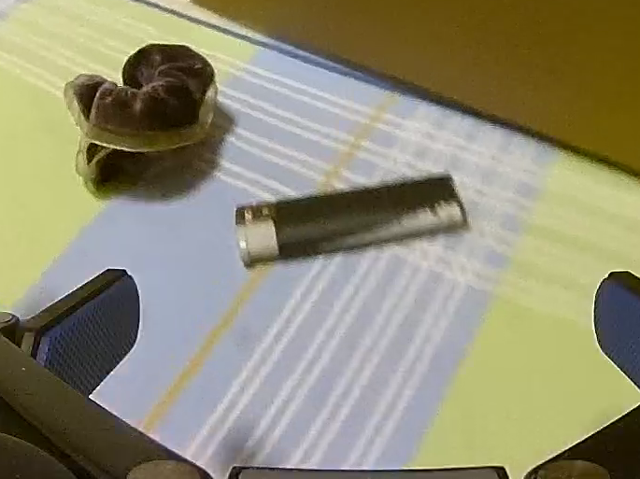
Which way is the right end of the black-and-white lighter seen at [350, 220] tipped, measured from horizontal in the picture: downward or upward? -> Up
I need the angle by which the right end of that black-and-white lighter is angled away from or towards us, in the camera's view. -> 6 degrees away
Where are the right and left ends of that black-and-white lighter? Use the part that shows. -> [463, 196] and [237, 243]
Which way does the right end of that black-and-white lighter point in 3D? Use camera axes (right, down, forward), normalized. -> [0.98, -0.20, 0.06]
